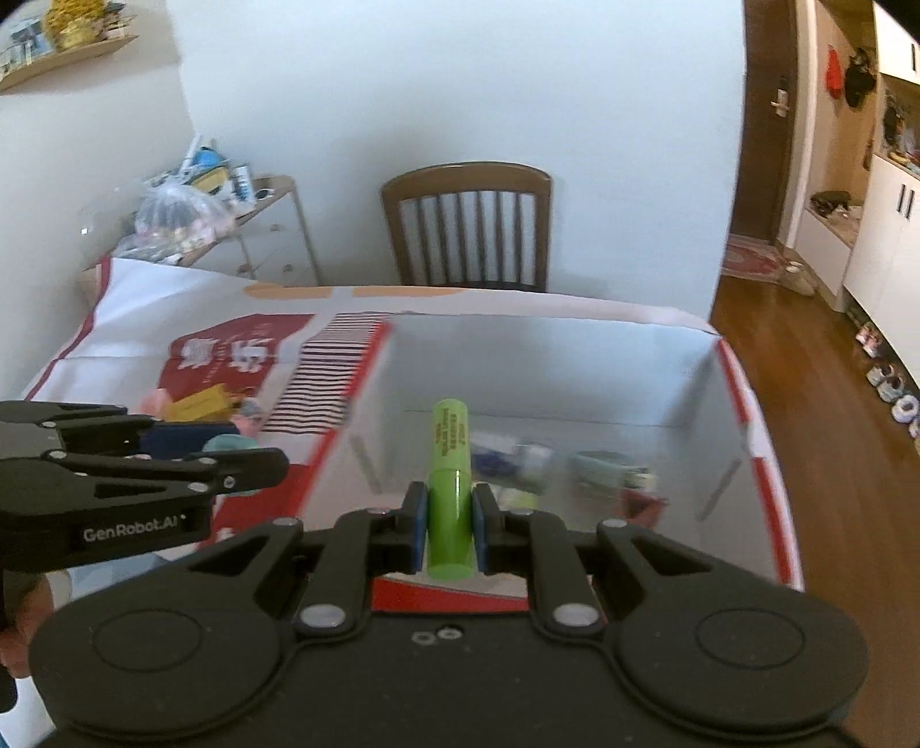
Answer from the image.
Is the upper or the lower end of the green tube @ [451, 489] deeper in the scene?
upper

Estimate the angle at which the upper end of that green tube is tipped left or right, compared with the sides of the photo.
1° right

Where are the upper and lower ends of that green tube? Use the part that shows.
[452, 399] and [449, 579]

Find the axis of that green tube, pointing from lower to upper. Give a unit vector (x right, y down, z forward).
(0.00, -0.61, 0.79)

